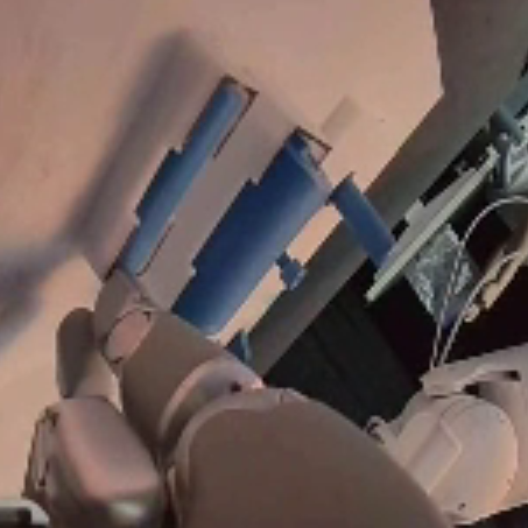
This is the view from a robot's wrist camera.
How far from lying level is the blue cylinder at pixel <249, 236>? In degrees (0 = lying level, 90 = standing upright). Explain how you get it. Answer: Ends: upper <317, 153>; lower <182, 320>
Axis, lower to upper (right, down, forward): [0.69, -0.65, -0.31]
Up: [0.66, 0.72, -0.22]
Result: 3 degrees
